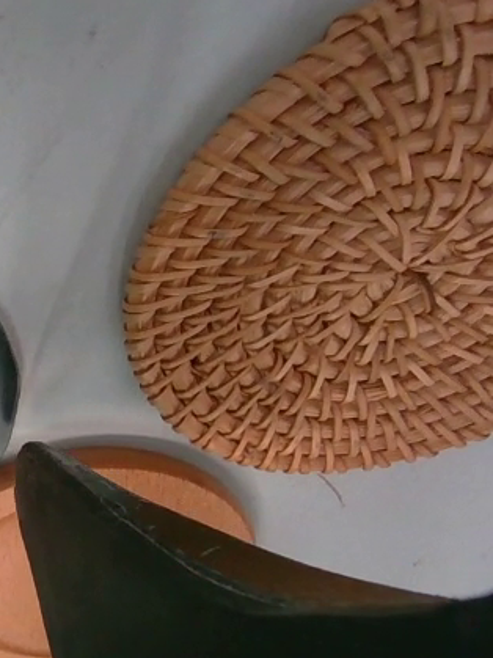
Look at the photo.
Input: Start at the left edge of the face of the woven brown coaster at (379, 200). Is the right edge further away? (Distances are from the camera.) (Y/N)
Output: Y
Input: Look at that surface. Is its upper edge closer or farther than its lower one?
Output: closer
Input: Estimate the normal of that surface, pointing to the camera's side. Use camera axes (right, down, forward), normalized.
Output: [0.37, 0.53, -0.77]
